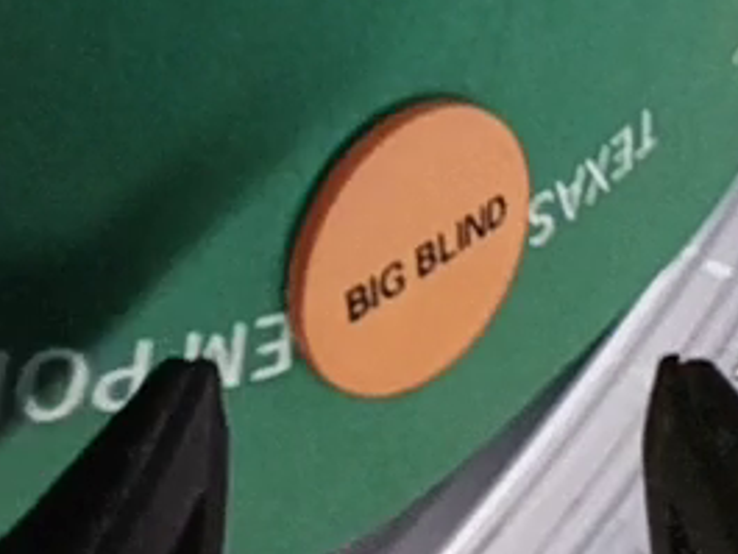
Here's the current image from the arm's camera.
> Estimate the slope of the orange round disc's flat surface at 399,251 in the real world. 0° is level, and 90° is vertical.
1 degree
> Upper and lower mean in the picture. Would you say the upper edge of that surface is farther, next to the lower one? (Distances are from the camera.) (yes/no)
No
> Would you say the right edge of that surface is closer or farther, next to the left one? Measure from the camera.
Farther
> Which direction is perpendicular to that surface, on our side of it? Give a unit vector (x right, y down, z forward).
(0.67, 0.40, -0.62)
